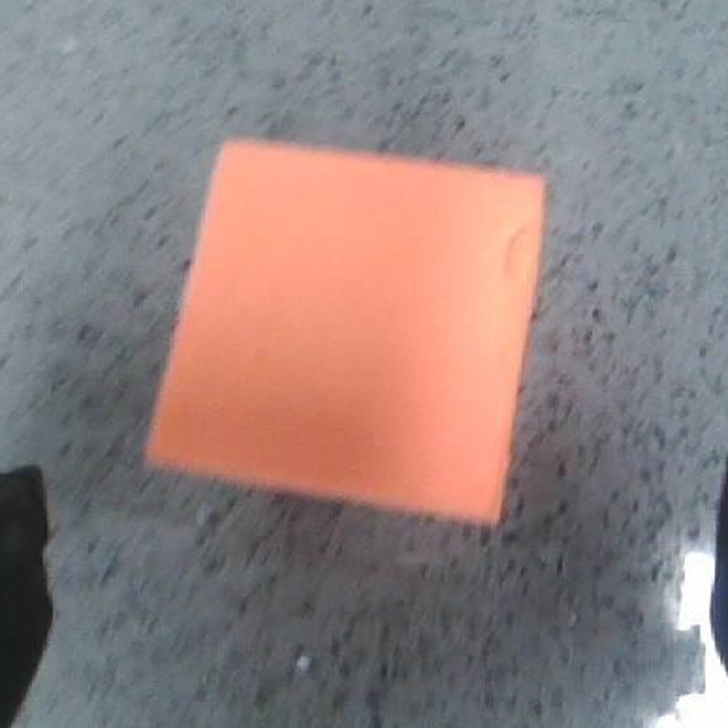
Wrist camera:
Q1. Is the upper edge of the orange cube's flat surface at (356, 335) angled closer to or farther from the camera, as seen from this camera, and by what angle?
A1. farther by 11 degrees

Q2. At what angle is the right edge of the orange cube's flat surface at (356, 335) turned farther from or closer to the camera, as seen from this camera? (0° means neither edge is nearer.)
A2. closer by 9 degrees

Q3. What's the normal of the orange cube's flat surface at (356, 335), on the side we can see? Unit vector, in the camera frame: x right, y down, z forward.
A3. (-0.14, -0.16, -0.98)

